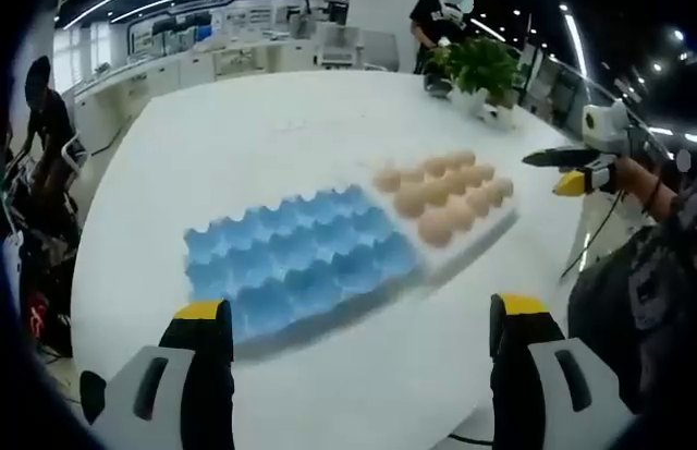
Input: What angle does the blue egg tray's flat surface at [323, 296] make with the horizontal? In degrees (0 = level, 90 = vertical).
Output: 2 deg.
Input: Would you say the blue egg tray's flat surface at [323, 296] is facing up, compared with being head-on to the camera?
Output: Yep.
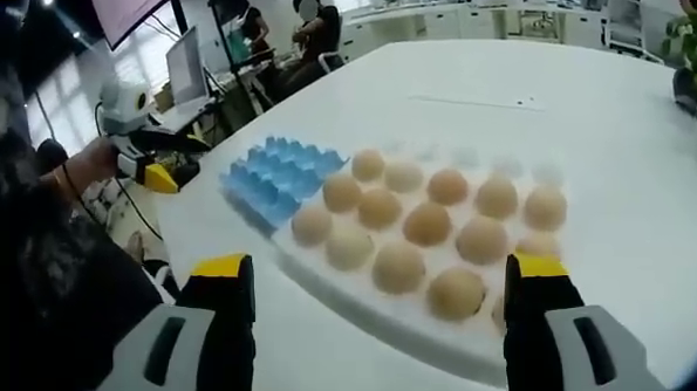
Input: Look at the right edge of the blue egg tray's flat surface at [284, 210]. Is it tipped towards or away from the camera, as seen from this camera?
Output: Towards.
